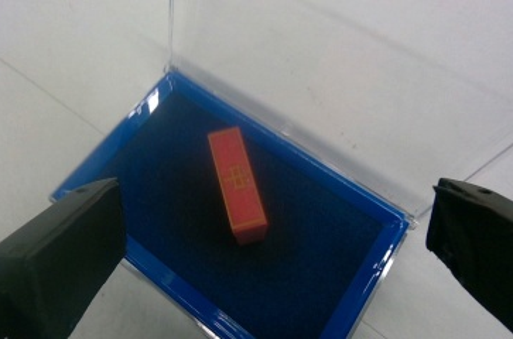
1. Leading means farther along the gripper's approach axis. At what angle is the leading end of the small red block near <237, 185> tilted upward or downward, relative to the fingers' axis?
51° upward
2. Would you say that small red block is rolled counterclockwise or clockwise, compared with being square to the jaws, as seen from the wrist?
Counterclockwise
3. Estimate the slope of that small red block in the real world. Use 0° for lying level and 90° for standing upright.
1°
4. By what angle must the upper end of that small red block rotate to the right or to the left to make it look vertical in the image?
Turn it 15° to the right
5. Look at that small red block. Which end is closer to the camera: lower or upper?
The lower end
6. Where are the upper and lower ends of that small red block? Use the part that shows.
<222, 130> and <253, 242>
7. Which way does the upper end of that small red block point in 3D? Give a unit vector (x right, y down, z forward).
[-0.27, -0.90, 0.34]
